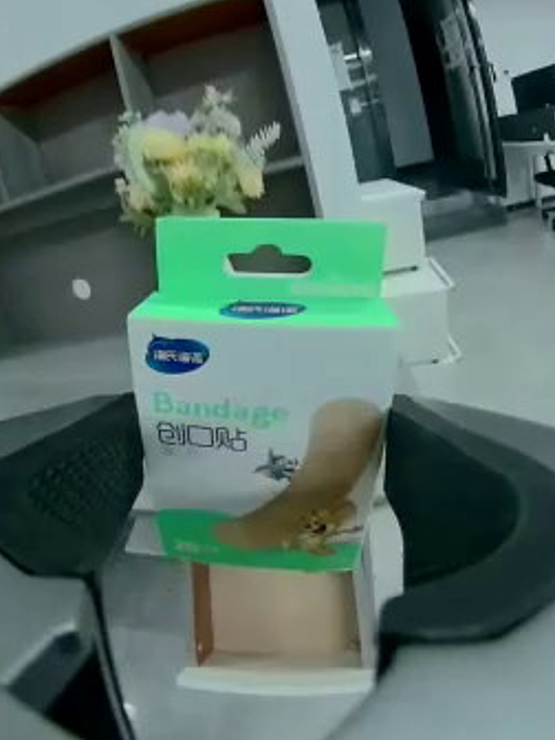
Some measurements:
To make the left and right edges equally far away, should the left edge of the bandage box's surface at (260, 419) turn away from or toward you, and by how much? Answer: Turn it toward me by 4 degrees.
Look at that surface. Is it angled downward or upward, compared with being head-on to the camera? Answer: Down.
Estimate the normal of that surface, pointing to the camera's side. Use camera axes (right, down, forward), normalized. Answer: x=-0.01, y=0.48, z=-0.88
